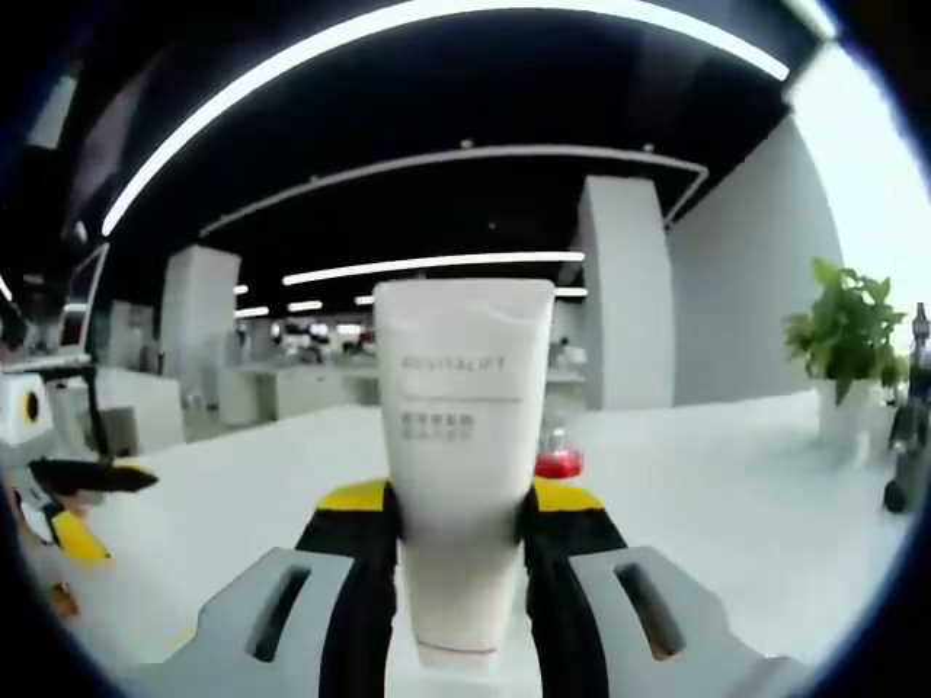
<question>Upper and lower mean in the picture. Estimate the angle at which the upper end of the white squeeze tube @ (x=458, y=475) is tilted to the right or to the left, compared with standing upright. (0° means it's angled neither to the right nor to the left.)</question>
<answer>0°</answer>
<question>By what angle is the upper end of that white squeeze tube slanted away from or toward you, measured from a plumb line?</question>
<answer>toward by 1°</answer>
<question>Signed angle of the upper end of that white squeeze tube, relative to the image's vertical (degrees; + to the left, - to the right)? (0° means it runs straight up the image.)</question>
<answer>2</answer>
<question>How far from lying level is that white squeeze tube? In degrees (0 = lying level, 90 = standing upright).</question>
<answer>88°</answer>
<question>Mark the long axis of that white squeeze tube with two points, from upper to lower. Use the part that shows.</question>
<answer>(x=453, y=277) and (x=465, y=665)</answer>
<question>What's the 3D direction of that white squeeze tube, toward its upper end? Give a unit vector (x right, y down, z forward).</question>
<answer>x=-0.02, y=-1.00, z=0.00</answer>
